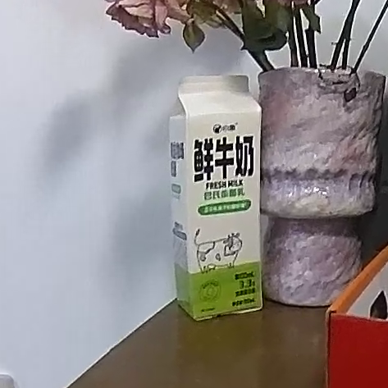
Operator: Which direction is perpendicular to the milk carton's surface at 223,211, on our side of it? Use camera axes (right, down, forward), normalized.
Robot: [0.24, 0.08, -0.97]
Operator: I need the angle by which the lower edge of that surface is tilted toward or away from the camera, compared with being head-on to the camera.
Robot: away by 7 deg
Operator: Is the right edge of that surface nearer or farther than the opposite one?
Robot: farther
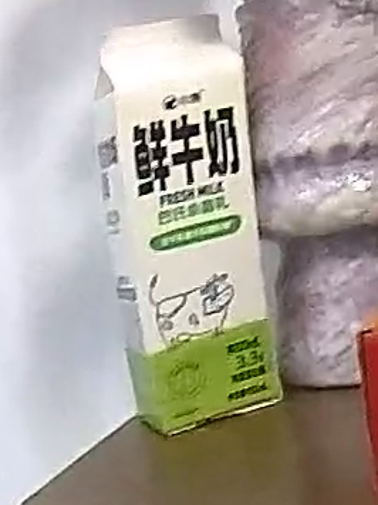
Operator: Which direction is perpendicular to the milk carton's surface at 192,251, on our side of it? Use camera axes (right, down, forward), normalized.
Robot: [0.24, 0.00, -0.97]
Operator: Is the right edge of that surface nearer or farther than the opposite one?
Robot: farther
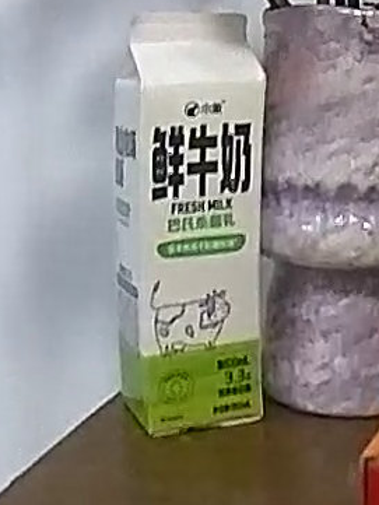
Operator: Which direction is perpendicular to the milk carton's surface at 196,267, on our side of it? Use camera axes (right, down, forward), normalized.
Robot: [0.26, 0.17, -0.95]
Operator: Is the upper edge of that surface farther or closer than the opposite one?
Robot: closer
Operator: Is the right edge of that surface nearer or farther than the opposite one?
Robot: farther
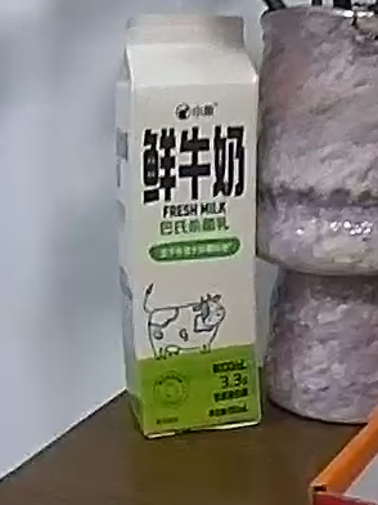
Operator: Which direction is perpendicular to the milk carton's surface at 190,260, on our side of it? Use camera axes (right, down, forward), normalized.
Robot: [0.18, 0.18, -0.97]
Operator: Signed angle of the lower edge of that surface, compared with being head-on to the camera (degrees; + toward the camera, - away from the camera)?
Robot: -11
